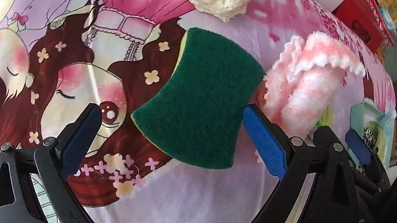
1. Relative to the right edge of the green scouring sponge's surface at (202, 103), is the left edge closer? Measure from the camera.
yes
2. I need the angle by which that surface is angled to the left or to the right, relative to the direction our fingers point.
right by 7 degrees
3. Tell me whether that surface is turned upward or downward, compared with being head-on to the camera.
up
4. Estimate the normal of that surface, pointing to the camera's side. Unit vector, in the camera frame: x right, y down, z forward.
[0.25, -0.15, -0.96]
